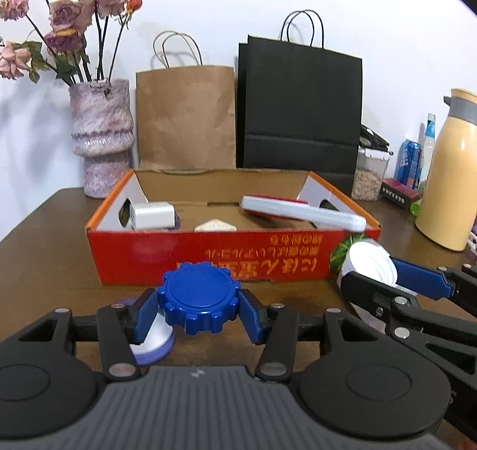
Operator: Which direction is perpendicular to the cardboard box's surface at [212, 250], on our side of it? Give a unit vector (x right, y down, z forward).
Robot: (0.16, 0.51, -0.84)
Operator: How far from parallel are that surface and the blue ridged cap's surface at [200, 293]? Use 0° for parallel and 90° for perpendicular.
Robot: 89°.
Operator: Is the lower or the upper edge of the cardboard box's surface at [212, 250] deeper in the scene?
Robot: The lower edge.
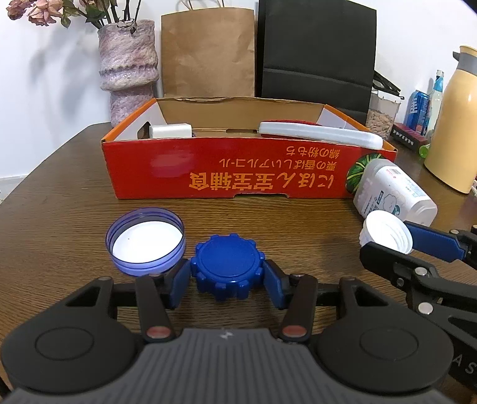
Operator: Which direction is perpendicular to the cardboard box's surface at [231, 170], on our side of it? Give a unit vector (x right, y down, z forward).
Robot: (0.08, 0.63, -0.77)
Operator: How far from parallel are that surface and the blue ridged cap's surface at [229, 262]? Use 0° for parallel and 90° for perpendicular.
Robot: 83°.
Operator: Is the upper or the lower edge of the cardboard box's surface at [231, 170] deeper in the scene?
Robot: The lower edge.
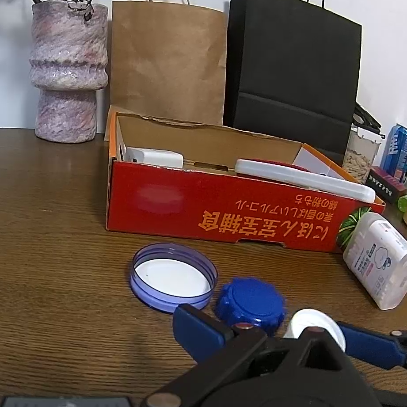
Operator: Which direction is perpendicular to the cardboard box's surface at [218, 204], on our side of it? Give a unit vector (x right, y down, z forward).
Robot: (0.21, 0.50, -0.84)
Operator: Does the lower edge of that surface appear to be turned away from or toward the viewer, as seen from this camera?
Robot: Away from the viewer.
